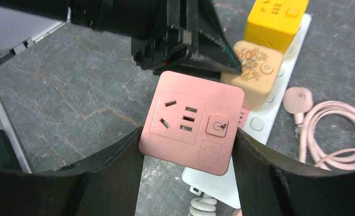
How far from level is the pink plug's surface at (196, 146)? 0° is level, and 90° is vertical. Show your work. Normal (right, down, forward): [-0.11, -0.17, -0.98]
Up: [-0.16, -0.34, -0.93]
Result: 10°.
